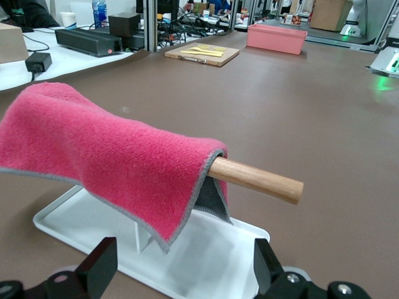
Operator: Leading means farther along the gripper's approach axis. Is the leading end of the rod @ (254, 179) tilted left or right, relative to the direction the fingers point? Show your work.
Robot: Ends: left (210, 164); right (301, 195)
Axis, right to left (right, down, forward): (-0.92, -0.30, 0.26)
Fingers: (0.01, -0.08, 1.00)
Result: Left.
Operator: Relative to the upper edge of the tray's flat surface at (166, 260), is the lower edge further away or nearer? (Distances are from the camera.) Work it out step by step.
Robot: Normal (right, down, forward): (0.08, -0.84, -0.53)
Result: Nearer.
